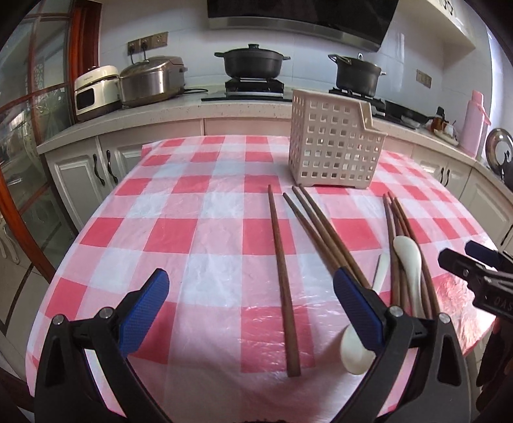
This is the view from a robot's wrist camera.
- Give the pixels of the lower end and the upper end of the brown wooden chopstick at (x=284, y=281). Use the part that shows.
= (x=295, y=376) and (x=268, y=185)
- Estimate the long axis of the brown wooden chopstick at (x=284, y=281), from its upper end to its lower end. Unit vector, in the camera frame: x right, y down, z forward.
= x=0.04, y=0.62, z=-0.78
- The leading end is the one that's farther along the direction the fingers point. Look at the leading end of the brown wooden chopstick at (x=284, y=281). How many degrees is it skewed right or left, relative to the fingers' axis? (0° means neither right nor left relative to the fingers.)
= Left by 1°
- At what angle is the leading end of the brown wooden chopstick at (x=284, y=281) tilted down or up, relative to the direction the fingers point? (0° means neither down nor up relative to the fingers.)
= Up by 24°
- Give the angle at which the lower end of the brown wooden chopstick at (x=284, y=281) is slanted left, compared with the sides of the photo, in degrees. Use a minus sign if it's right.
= -8
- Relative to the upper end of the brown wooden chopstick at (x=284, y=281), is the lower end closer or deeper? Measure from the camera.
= Closer
